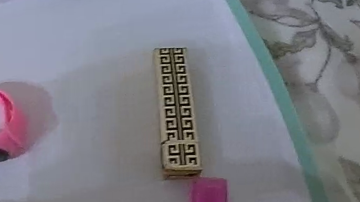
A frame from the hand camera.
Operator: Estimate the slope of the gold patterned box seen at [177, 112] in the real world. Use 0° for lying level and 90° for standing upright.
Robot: 0 degrees
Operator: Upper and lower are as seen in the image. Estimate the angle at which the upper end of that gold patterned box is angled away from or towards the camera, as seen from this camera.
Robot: Away by 29 degrees
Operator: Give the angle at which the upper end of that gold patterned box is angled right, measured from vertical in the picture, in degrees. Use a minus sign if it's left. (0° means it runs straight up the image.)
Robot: -6
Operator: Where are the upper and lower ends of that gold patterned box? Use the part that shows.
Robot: [168, 47] and [183, 177]
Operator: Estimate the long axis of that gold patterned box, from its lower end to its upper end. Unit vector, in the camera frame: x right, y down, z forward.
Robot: (-0.10, -0.86, 0.50)
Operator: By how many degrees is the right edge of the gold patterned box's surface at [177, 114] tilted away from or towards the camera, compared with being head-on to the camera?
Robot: Away by 5 degrees
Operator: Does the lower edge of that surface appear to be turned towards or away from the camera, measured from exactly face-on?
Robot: Towards
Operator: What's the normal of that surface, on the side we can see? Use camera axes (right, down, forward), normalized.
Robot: (0.08, -0.50, -0.86)
